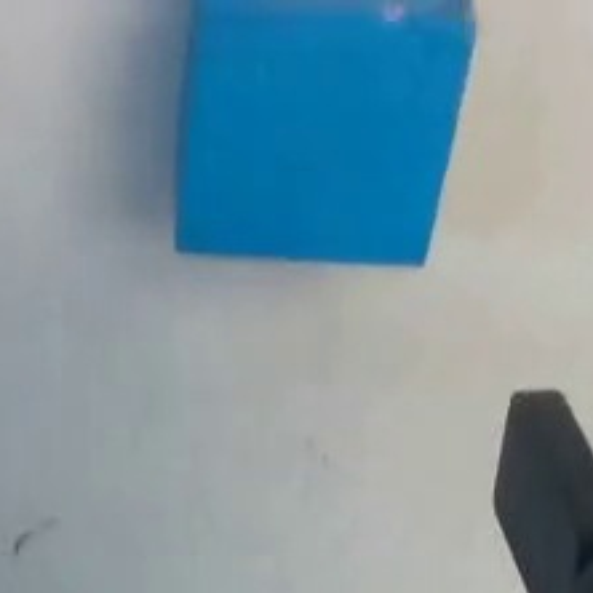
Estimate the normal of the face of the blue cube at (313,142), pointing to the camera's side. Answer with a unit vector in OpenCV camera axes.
x=0.01, y=0.45, z=-0.89
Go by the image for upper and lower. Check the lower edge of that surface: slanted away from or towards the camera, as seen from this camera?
Away
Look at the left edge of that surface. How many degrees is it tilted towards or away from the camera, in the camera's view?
Towards by 1 degree
